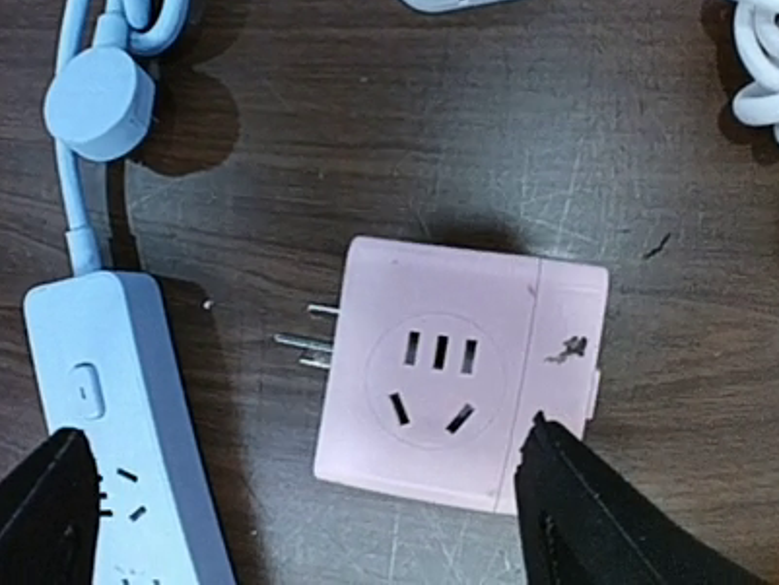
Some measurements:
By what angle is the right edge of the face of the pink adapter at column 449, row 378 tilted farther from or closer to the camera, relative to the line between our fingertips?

17° closer to the camera

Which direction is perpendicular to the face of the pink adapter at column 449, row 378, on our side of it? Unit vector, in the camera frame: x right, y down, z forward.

(-0.18, 0.05, -0.98)

